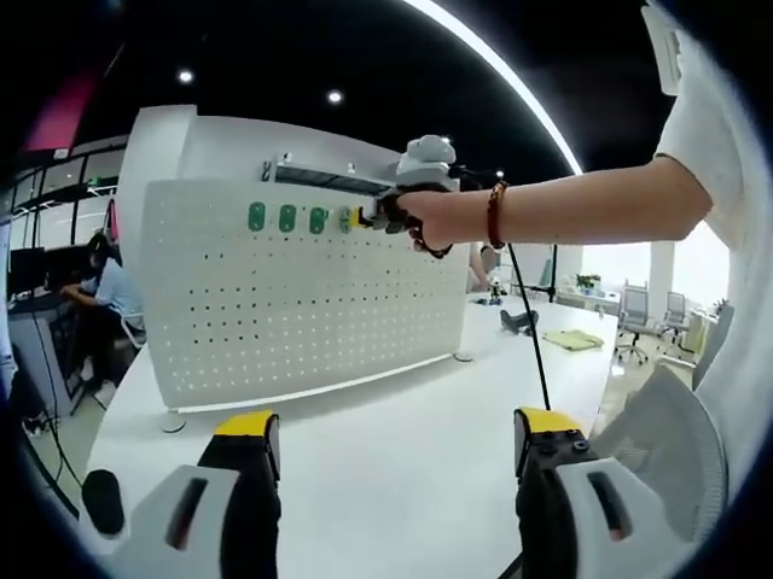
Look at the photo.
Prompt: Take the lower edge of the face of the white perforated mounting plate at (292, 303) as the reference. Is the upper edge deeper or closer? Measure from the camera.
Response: closer

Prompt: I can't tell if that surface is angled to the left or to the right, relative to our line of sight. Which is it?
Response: to the right

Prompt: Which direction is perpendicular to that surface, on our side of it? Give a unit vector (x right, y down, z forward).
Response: [0.59, 0.15, -0.79]

